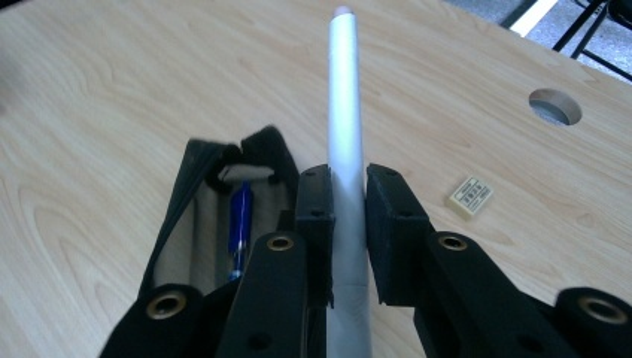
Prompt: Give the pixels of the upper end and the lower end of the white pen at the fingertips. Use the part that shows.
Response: (342, 6) and (355, 357)

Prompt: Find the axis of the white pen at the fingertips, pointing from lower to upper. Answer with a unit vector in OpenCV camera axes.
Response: x=0.00, y=-0.93, z=0.36

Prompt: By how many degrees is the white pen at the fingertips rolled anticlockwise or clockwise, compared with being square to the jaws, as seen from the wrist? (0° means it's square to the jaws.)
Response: 0 deg

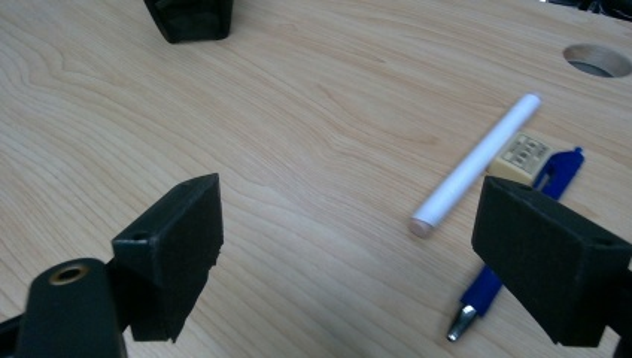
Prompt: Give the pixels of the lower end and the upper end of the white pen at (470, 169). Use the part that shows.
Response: (414, 233) and (535, 94)

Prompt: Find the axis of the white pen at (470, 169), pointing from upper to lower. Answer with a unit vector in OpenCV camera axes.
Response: x=-0.70, y=0.57, z=-0.43

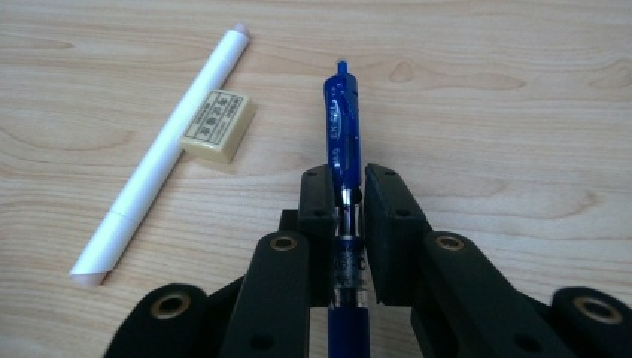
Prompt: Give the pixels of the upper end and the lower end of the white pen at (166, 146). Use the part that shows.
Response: (242, 24) and (82, 283)

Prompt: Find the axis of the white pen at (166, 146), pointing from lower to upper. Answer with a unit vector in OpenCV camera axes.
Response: x=0.31, y=-0.86, z=0.41

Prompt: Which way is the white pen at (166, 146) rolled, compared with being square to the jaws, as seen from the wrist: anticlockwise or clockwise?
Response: clockwise

